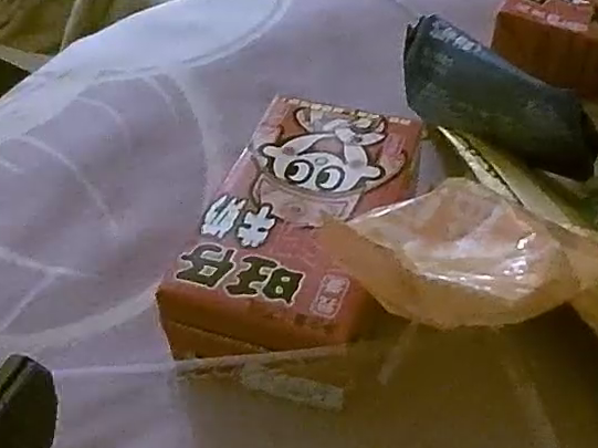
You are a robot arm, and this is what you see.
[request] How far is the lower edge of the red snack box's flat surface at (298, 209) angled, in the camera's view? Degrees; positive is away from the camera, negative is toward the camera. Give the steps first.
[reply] Normal (right, down, forward): [-0.03, -0.70, -0.71]
Result: -46
